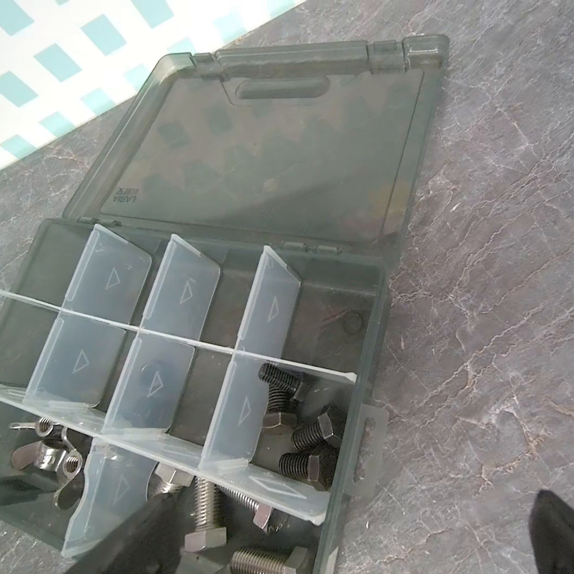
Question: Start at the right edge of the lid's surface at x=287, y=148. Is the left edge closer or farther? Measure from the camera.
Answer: Farther

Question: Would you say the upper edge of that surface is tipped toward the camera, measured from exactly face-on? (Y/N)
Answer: N

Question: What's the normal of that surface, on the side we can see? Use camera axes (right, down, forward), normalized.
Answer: x=-0.41, y=-0.35, z=-0.84

